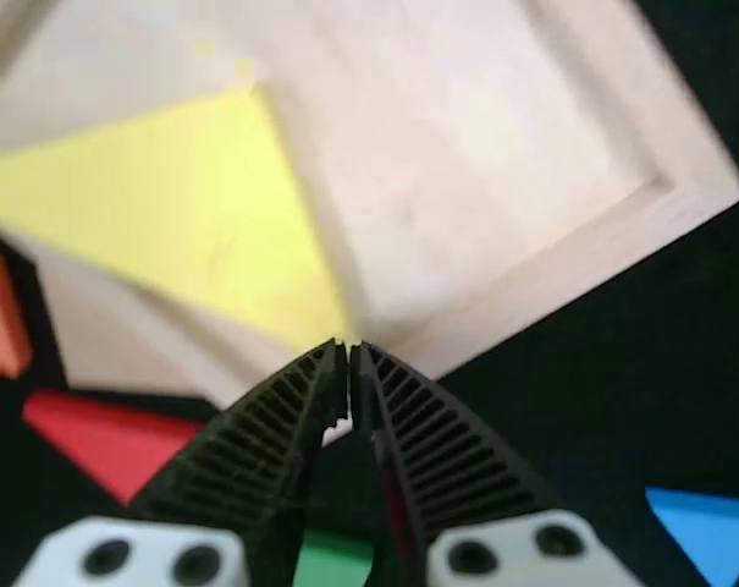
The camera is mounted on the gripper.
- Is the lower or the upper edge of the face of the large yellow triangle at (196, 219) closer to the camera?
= the upper edge
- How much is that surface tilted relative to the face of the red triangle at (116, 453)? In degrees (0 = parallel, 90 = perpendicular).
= 3°
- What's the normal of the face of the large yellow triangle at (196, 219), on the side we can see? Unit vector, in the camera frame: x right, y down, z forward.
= (-0.05, 0.48, -0.88)
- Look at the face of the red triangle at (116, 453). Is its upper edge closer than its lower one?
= yes
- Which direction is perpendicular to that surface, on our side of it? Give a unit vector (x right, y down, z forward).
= (-0.07, 0.52, -0.85)
